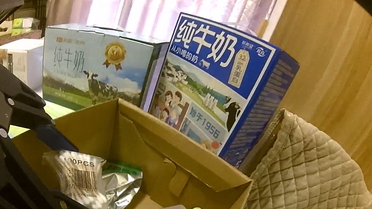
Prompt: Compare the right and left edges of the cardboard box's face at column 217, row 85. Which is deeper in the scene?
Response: left

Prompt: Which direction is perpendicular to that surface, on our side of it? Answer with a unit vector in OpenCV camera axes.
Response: [-0.73, -0.02, -0.68]

